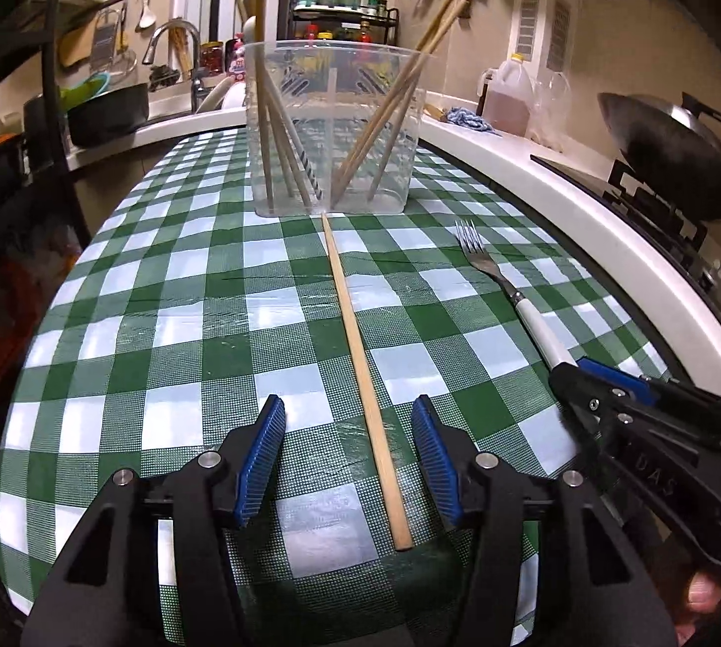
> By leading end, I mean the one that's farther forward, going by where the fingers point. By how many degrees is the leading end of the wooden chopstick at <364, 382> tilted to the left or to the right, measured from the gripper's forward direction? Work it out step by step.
Ends: upper <323, 212>; lower <405, 550>
Axis, lower to upper (right, down, forward): [-0.20, -0.71, 0.68]
Fingers: [-0.04, -0.26, 0.96]
Result: left by 11°
